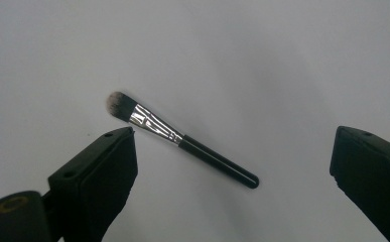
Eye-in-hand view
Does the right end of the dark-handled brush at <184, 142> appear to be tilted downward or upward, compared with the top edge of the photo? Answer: downward
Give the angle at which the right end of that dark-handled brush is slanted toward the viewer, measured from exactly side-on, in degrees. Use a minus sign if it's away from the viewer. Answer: 5
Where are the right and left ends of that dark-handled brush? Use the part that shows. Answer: <258, 184> and <107, 99>
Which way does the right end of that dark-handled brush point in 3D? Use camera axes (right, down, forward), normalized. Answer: [0.87, 0.49, -0.09]
